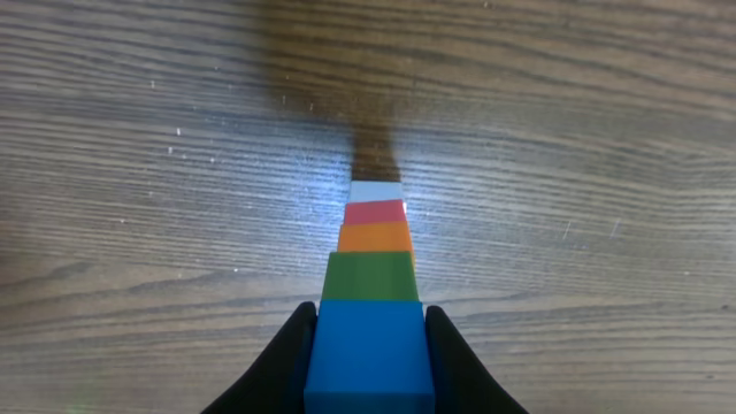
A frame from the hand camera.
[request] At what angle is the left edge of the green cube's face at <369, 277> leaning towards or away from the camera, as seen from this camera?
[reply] 3 deg away from the camera.
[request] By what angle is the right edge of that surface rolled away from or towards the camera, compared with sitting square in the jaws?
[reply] 0 deg.
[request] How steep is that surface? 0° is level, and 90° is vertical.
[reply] 88 deg.
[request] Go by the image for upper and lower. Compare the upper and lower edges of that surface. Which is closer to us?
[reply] The lower edge.
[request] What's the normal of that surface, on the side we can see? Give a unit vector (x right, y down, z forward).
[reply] (-0.03, -0.90, -0.44)
